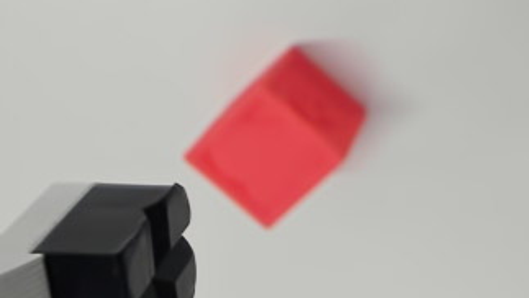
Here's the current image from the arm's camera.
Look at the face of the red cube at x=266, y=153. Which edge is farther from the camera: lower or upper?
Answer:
The lower edge
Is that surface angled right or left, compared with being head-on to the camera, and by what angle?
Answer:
20 deg left
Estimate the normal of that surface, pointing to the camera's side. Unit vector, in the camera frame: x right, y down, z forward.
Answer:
(-0.31, 0.43, -0.85)
